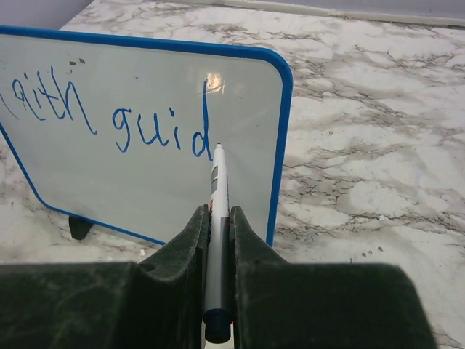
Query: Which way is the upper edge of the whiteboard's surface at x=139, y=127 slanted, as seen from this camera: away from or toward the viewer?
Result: Toward.
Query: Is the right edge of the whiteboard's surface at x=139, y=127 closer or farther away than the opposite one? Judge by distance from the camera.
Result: Closer.
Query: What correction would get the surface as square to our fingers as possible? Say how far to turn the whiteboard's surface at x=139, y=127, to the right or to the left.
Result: Turn it right by 21 degrees.
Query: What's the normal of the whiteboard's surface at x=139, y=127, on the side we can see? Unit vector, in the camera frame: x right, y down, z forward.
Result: x=-0.35, y=0.54, z=-0.76
